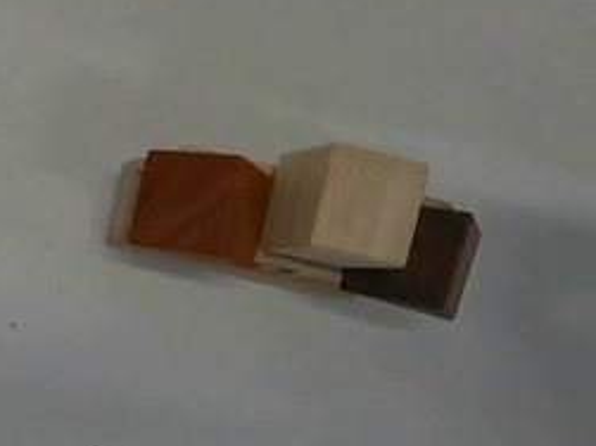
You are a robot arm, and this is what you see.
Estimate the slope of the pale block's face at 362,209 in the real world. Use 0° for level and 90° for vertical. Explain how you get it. Normal (right, down, forward): x=0.50, y=-0.04, z=-0.87
Up: x=0.51, y=-0.04, z=-0.86
Result: 1°
